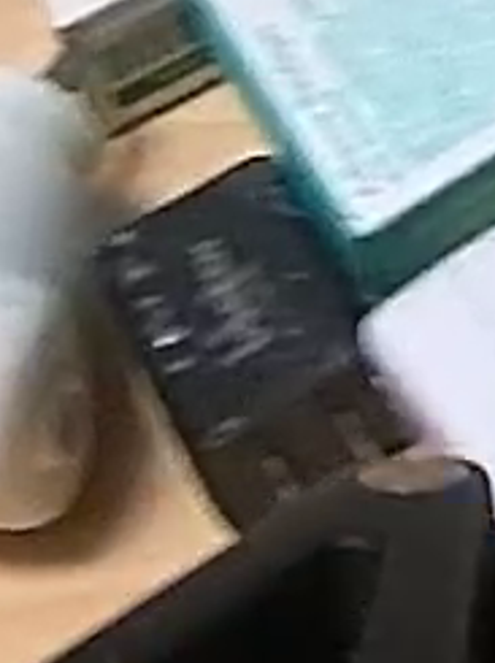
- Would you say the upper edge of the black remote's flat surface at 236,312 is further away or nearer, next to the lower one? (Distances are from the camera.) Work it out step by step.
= Normal (right, down, forward): [-0.33, -0.58, -0.74]
Result: further away
